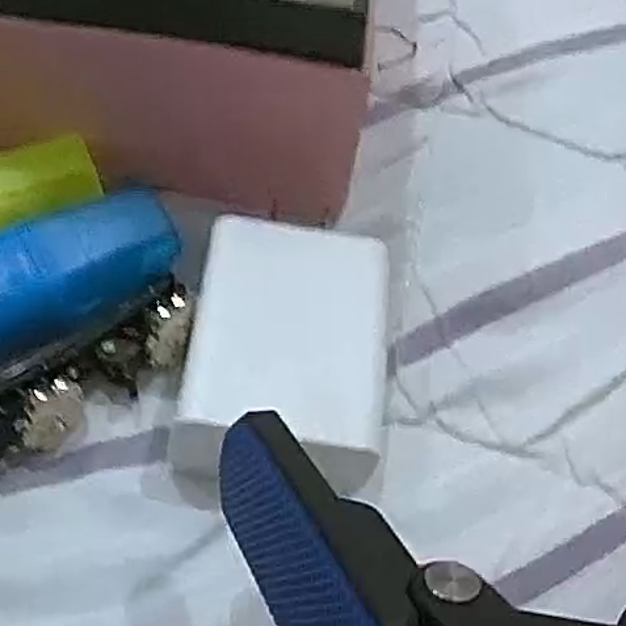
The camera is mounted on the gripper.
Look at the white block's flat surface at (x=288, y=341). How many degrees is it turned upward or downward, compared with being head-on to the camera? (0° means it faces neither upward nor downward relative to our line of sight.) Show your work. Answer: Normal (right, down, forward): x=0.18, y=-0.54, z=-0.82
Result: up by 31 deg
